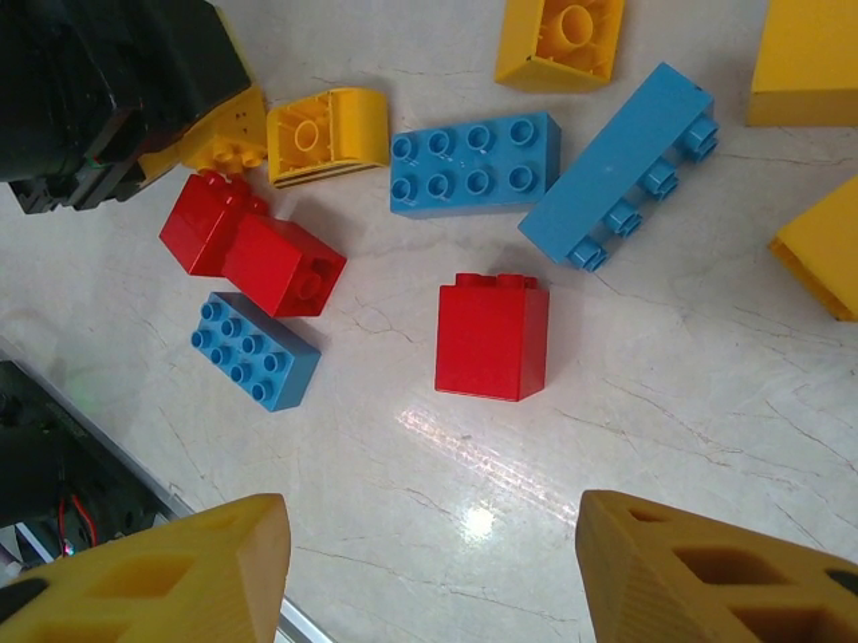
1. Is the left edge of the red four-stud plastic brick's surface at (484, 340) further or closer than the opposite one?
Further
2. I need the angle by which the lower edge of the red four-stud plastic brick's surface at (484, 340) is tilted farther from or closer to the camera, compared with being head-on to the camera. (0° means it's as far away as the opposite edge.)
3 deg farther
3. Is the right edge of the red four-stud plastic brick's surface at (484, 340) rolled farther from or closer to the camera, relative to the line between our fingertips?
Closer
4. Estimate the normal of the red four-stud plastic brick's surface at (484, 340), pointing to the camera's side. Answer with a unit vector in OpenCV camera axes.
(-0.47, 0.01, -0.88)
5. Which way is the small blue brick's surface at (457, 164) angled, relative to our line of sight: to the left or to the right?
Left
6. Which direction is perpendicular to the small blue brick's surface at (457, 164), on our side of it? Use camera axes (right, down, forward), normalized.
(-0.47, -0.02, -0.88)
